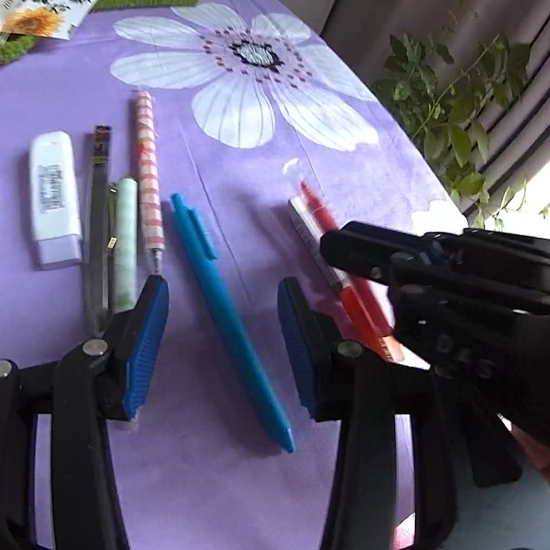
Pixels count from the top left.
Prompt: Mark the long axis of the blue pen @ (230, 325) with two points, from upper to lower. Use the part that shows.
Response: (176, 193) and (290, 453)

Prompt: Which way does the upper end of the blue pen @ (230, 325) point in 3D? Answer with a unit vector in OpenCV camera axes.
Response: x=-0.43, y=-0.88, z=0.18

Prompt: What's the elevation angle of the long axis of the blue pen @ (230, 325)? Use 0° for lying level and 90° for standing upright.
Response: 1°.

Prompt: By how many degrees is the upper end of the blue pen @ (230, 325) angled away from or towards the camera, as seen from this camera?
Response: 7° away.

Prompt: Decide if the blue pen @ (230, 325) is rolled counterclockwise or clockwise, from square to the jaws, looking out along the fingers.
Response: Counterclockwise.

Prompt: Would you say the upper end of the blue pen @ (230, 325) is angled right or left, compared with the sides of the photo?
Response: Left.

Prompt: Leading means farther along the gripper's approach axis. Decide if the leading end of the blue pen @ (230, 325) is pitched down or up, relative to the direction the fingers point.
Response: Up.

